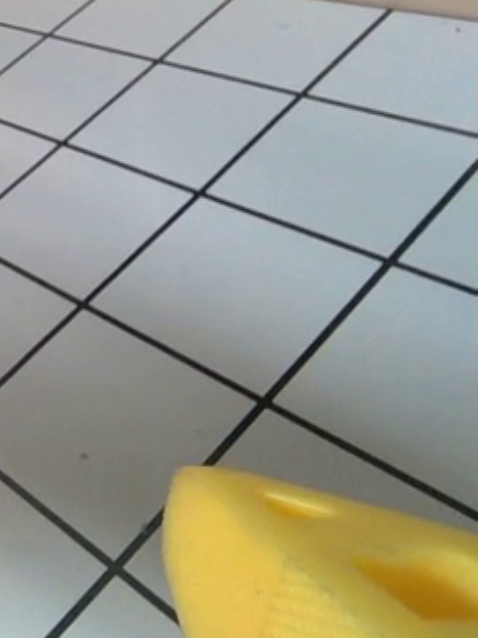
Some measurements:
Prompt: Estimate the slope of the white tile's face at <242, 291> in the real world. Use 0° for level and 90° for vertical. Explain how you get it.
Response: Normal (right, down, forward): x=-0.02, y=-0.65, z=-0.76
Up: x=-0.02, y=-0.65, z=-0.76
Result: 0 degrees

